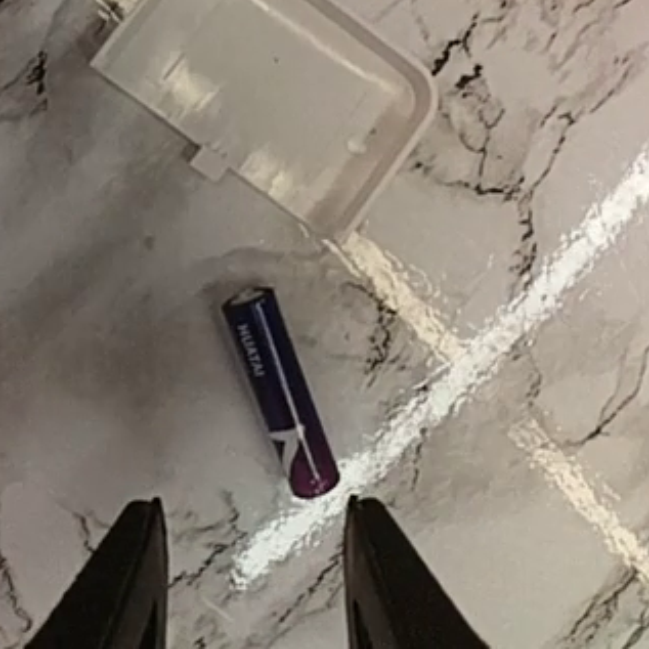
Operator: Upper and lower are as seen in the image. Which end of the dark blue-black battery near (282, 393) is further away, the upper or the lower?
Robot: lower
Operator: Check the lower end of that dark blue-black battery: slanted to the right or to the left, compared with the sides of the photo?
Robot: right
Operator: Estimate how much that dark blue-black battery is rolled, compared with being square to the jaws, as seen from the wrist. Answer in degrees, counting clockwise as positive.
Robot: -19
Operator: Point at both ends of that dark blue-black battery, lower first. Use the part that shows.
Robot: (319, 496) and (245, 290)
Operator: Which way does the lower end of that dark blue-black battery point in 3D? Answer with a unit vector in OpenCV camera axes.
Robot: (0.31, 0.92, 0.25)
